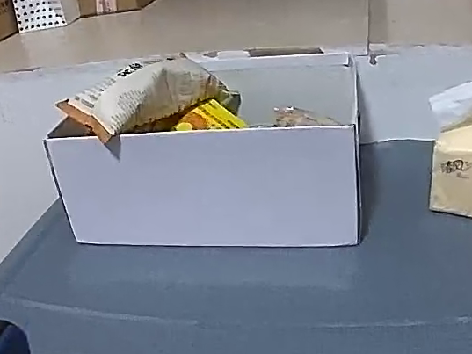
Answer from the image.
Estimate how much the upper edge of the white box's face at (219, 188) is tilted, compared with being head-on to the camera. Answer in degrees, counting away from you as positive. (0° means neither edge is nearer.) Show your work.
Normal (right, down, forward): (-0.19, 0.51, -0.84)
Result: -33

